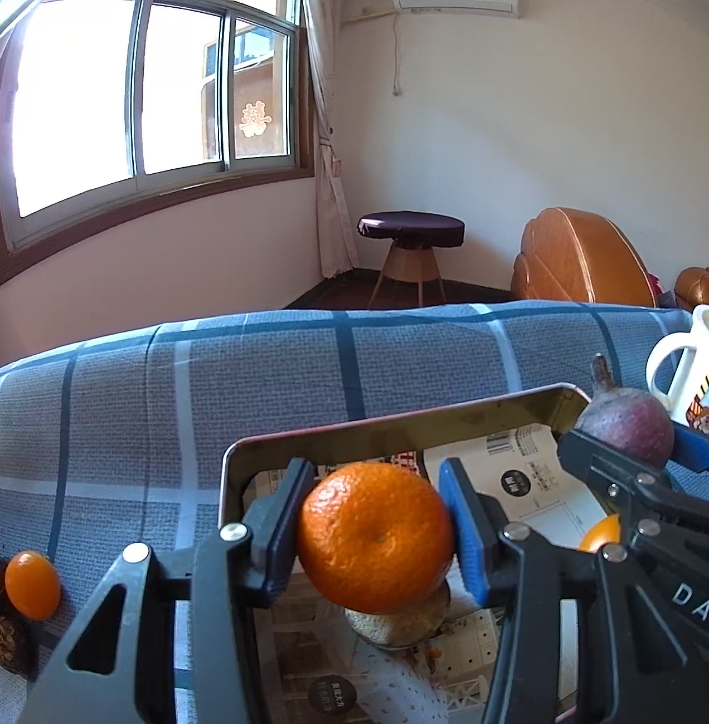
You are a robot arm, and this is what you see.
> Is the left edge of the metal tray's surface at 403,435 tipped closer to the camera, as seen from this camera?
yes
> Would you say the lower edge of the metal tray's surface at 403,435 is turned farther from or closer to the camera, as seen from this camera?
farther
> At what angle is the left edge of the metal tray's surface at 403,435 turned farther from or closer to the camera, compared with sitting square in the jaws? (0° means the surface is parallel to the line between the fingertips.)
closer by 14 deg
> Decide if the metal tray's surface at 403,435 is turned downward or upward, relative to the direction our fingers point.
down
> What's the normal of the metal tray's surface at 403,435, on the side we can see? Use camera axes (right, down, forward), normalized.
x=0.20, y=0.63, z=-0.75
